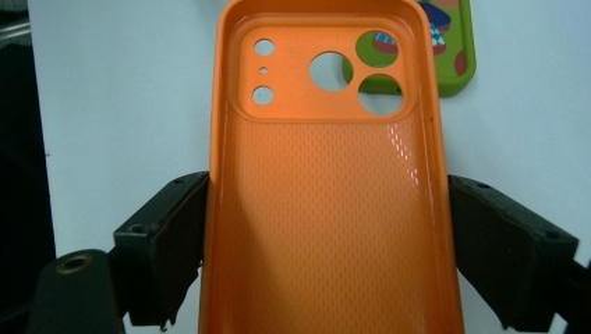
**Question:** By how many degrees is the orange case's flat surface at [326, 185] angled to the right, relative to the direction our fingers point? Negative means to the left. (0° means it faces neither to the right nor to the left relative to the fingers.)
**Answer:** -1

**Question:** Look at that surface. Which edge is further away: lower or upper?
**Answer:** the upper edge

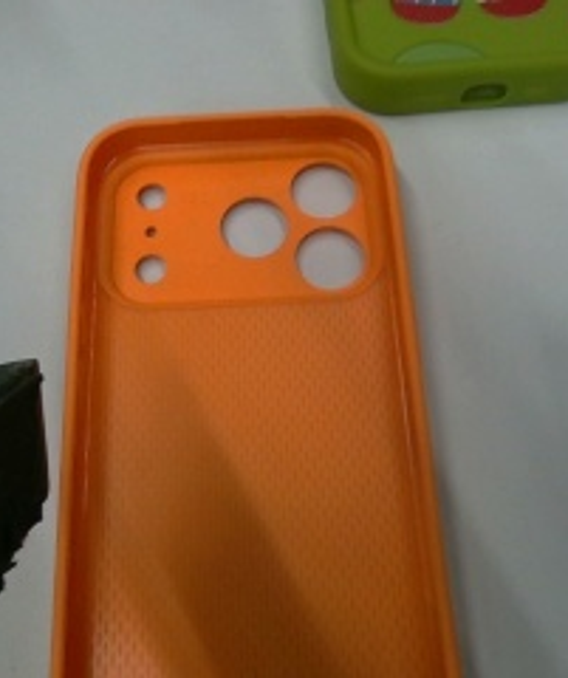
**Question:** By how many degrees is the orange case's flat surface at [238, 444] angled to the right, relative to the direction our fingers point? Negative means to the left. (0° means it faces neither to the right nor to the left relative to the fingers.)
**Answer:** -4

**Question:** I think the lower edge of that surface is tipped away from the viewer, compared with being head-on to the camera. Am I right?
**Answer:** no

